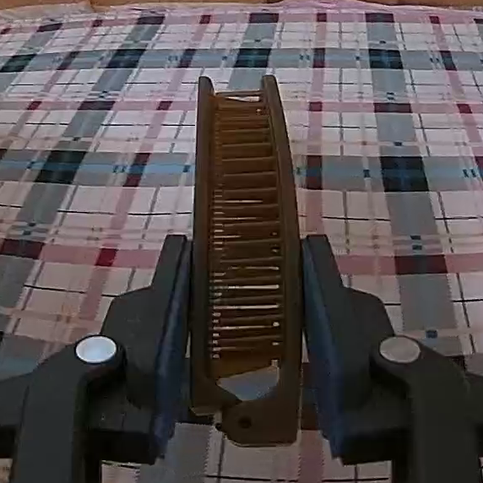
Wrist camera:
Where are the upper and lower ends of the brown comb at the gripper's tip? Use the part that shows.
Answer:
[238, 76] and [250, 447]
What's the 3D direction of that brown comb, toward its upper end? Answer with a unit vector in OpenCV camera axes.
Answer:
(-0.03, -0.90, 0.43)
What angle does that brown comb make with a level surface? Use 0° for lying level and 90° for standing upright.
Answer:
15 degrees
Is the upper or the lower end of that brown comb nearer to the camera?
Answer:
the lower end
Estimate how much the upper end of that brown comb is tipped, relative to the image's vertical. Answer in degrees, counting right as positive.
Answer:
-2
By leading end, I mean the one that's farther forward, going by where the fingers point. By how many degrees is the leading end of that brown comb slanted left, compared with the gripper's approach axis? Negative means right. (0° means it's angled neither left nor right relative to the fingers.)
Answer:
2
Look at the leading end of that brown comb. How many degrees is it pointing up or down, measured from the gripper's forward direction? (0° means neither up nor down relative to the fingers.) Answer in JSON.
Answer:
{"direction": "up", "degrees": 36}
